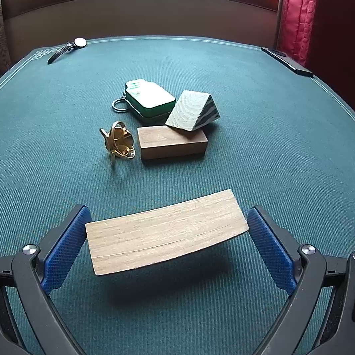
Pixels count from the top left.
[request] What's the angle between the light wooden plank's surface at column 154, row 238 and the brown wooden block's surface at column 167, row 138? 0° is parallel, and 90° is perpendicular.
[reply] 4 degrees.
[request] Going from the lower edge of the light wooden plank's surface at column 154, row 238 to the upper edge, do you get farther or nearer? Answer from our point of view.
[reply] Farther.
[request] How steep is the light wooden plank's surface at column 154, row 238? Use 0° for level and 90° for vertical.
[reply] 5 degrees.
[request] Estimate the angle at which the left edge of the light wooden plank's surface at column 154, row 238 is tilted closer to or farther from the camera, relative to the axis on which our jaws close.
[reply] 3 degrees closer to the camera.
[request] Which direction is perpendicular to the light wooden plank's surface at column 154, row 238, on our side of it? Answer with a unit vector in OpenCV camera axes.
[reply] (0.10, -0.53, -0.84)
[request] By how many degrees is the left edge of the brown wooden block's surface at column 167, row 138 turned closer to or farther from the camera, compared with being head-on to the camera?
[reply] 5 degrees closer to the camera.
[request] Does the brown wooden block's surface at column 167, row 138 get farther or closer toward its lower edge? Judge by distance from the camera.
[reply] Closer.
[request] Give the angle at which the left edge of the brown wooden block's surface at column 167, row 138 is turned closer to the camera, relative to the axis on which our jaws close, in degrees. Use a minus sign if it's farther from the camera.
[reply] 3
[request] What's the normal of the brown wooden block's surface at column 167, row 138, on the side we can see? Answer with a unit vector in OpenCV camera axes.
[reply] (0.10, -0.59, -0.80)
